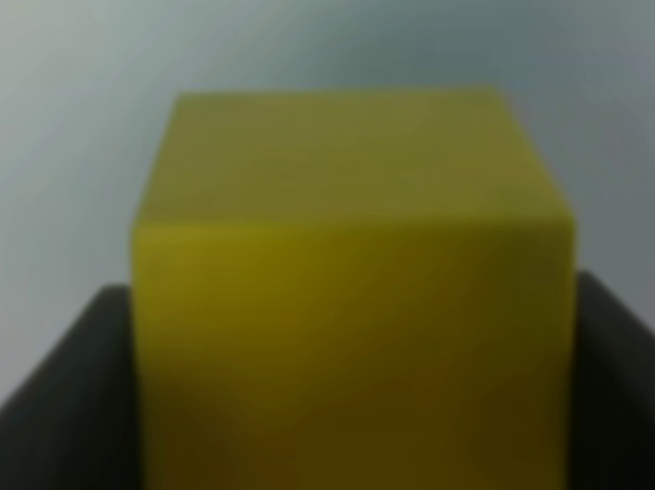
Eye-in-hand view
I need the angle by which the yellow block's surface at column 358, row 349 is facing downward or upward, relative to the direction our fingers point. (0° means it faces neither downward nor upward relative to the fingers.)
12 deg up.
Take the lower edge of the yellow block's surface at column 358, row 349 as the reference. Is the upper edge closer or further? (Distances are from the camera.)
Closer.
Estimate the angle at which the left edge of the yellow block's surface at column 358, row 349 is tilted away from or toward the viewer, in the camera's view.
4 deg toward.
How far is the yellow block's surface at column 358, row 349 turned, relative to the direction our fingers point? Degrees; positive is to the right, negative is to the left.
-1
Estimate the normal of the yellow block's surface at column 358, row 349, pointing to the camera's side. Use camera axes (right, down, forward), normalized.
[0.04, 0.35, -0.94]
